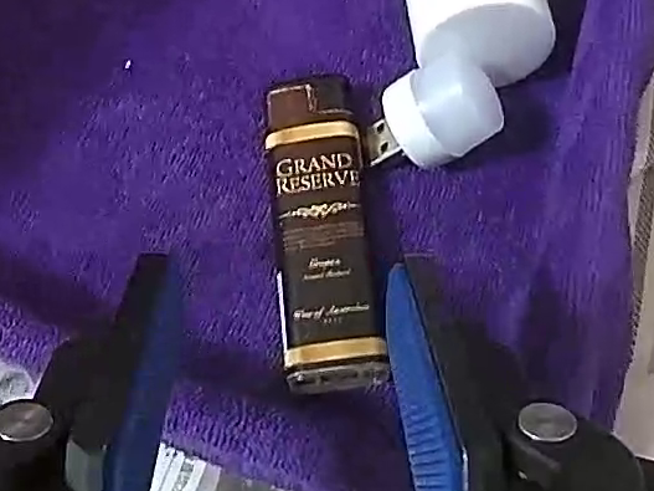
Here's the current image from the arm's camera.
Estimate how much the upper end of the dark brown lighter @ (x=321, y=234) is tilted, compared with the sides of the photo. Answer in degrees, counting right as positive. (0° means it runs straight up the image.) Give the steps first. Ends: upper (x=304, y=77); lower (x=338, y=390)
Result: -6
